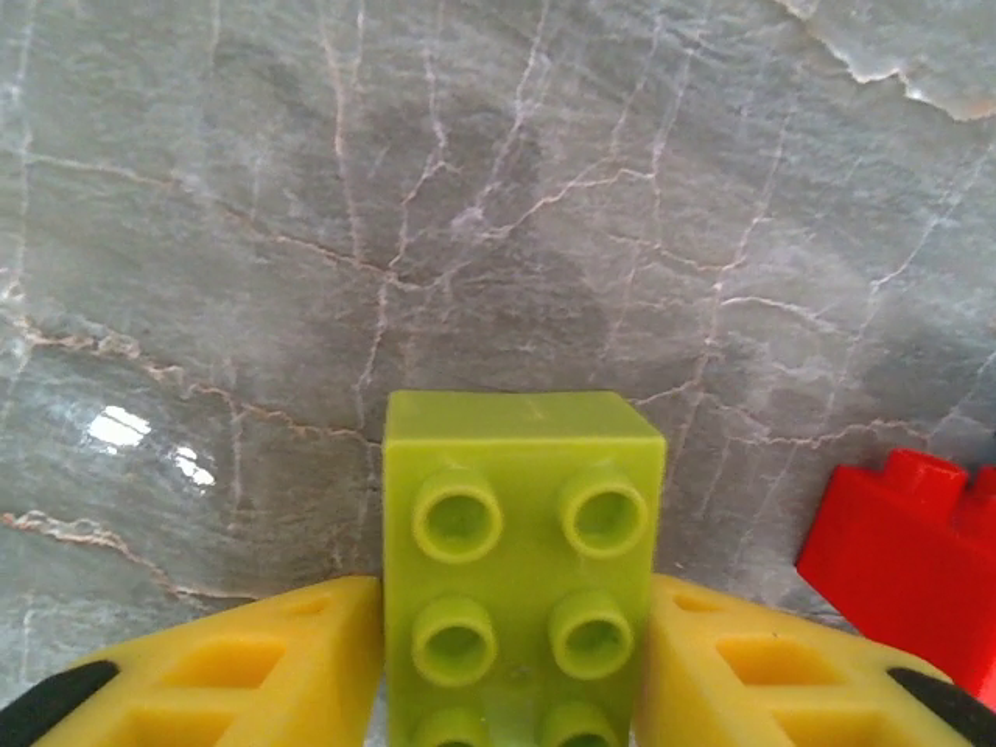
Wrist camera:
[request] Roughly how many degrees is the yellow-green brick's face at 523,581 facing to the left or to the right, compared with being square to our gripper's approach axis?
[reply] right by 6°
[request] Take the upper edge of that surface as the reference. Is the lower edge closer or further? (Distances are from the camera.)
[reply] further
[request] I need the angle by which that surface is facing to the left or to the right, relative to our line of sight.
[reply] right by 9°
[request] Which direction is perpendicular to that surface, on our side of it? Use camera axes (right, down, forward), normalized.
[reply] [0.09, 0.24, -0.97]
